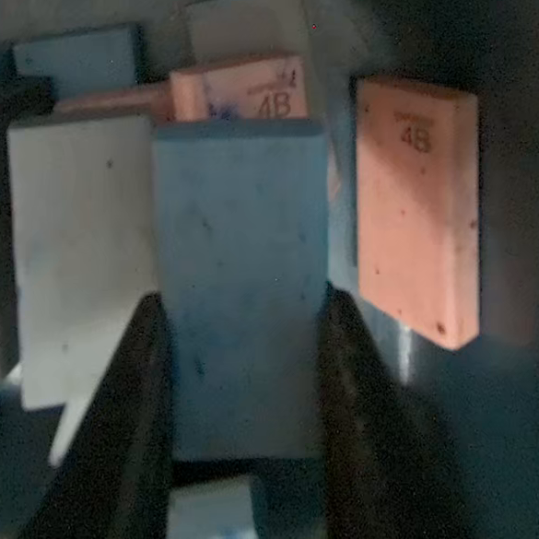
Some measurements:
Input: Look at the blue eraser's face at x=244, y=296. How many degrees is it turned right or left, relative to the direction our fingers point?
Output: Right by 1 degree
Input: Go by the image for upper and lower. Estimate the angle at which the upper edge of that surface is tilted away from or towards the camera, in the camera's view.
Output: Towards the camera by 31 degrees
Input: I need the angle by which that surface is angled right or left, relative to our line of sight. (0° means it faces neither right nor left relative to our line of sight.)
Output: 0 degrees
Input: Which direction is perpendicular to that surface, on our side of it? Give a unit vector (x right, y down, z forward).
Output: [0.03, 0.48, -0.88]
